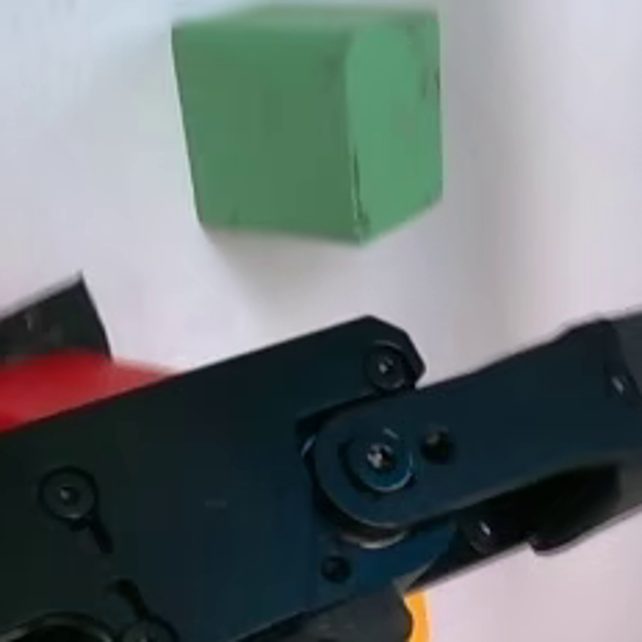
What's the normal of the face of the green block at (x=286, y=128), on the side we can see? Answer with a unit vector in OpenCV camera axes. [-0.49, 0.37, -0.79]
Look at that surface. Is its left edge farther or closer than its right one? Farther.
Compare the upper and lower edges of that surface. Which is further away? Lower.
